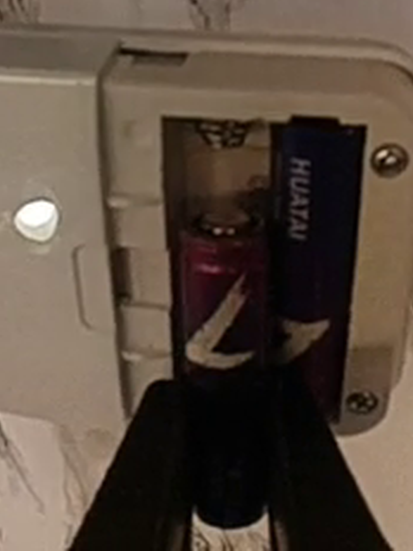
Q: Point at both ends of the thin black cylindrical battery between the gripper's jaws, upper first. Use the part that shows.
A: (222, 207) and (230, 528)
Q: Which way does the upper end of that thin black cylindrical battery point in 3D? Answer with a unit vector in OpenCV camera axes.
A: x=-0.03, y=-0.96, z=-0.29
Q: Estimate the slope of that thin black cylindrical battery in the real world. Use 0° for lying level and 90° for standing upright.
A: 10°
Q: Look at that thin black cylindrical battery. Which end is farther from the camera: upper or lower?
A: lower
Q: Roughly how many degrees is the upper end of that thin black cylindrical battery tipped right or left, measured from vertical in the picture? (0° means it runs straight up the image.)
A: 1° left
